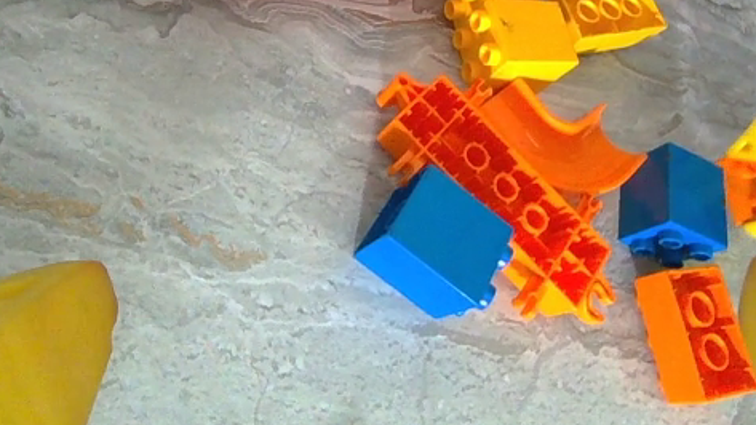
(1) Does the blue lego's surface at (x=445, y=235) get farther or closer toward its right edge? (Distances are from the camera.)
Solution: Farther
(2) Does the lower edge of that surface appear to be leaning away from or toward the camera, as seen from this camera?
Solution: Toward
